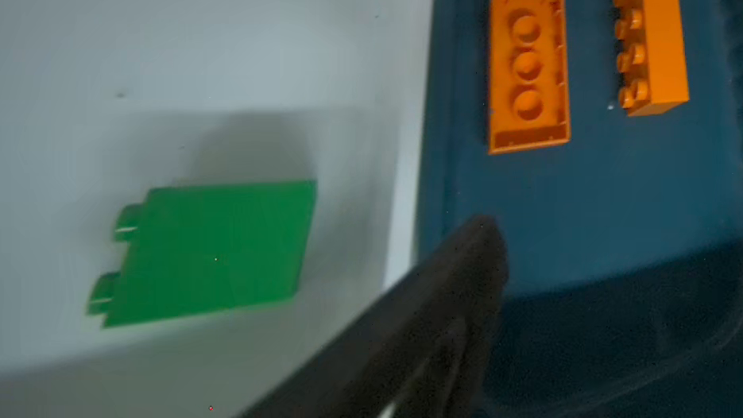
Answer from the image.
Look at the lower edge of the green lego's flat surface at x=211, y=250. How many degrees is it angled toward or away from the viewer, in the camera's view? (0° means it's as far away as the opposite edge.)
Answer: 1° toward.
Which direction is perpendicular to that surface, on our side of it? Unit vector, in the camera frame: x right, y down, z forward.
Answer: [-0.02, -0.04, -1.00]
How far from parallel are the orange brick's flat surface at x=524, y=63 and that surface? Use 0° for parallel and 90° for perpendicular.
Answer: 4°.
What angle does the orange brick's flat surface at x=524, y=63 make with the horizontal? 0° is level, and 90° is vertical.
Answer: 3°.
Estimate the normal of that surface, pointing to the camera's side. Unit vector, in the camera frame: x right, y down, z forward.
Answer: [0.04, -0.04, -1.00]
